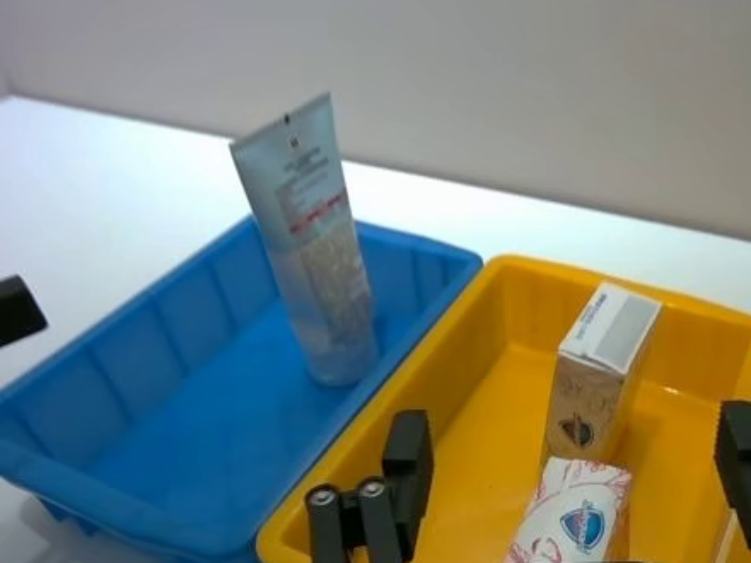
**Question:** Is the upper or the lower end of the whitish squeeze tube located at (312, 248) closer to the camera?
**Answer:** upper

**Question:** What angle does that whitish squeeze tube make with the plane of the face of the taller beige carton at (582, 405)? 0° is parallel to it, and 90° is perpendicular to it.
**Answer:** 1 degree

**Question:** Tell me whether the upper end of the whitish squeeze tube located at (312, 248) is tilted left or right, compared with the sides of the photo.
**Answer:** left

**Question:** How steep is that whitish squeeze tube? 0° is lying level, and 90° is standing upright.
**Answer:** 89 degrees

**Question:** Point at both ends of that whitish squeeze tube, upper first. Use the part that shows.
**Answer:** (273, 100) and (349, 385)

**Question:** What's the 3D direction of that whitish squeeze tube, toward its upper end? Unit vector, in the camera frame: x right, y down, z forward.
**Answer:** x=-0.15, y=-0.79, z=-0.60

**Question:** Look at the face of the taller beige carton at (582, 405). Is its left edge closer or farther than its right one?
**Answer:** farther

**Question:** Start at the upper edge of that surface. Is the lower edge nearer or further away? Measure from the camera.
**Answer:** further away

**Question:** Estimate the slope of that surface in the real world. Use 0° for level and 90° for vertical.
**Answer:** 89 degrees

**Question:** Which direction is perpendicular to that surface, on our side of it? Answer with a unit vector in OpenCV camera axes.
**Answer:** x=-0.57, y=0.55, z=-0.61

